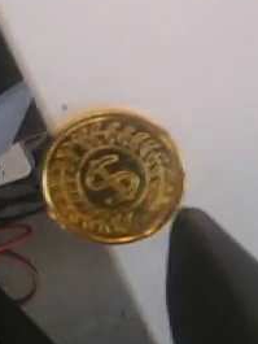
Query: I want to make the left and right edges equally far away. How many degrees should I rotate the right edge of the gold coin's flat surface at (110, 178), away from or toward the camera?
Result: turn it 4 deg toward the camera
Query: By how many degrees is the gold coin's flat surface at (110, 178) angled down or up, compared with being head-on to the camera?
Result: 14 deg down
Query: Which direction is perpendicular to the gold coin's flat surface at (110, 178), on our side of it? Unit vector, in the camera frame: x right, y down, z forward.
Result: x=0.10, y=0.24, z=-0.97
